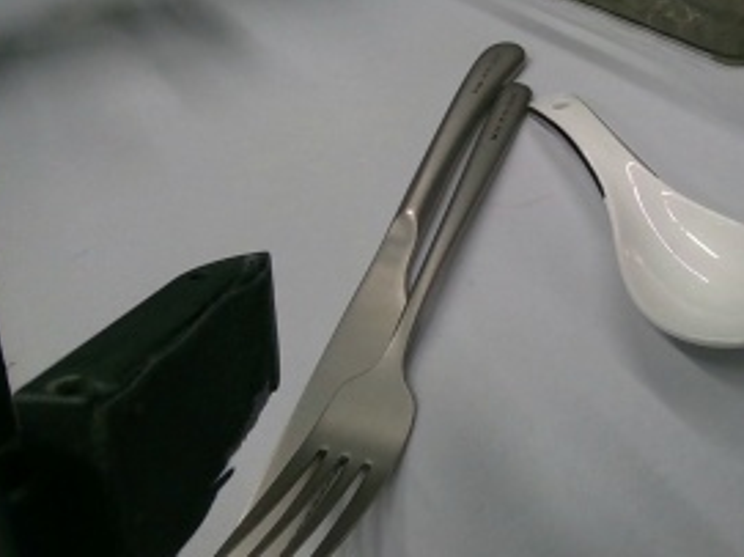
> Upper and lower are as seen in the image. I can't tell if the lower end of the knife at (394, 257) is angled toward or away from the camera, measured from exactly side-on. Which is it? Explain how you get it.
Ends: lower (273, 498); upper (504, 39)
Axis, upper to lower (right, down, forward): x=-0.40, y=0.80, z=-0.45
Result: Toward
